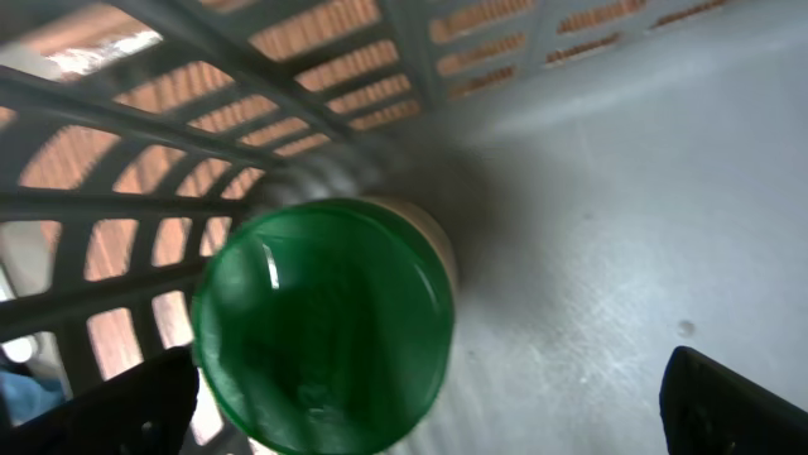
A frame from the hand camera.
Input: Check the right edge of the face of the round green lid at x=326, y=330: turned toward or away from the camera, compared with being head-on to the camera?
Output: Toward
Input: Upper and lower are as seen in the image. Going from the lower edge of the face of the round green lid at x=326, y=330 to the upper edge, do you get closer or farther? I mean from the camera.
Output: Closer
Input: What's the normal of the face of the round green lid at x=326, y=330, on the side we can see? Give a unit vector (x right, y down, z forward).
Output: x=-0.12, y=0.08, z=-0.99
